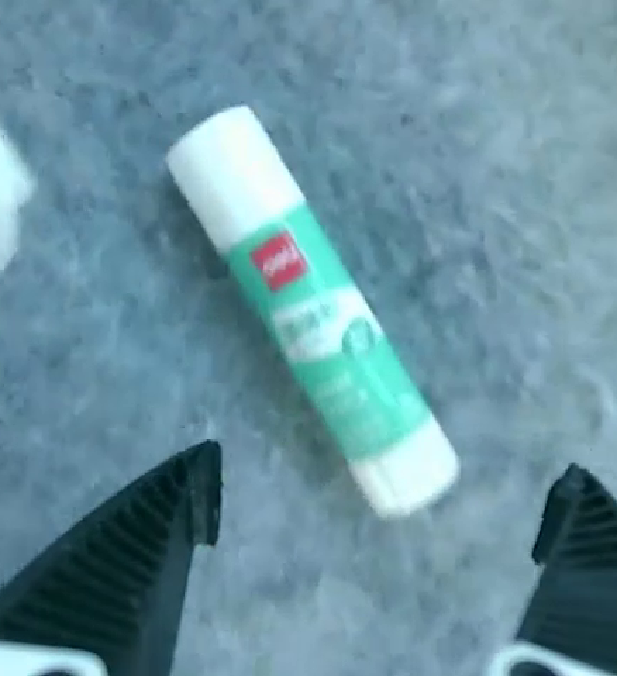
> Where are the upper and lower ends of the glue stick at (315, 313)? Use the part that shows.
(205, 120) and (425, 505)
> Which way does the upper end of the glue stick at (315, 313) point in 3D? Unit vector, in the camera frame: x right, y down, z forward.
[-0.49, -0.87, -0.03]
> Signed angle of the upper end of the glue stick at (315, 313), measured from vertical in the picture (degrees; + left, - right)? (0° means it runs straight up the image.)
30
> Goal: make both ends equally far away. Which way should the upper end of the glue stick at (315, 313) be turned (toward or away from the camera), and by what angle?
0°.
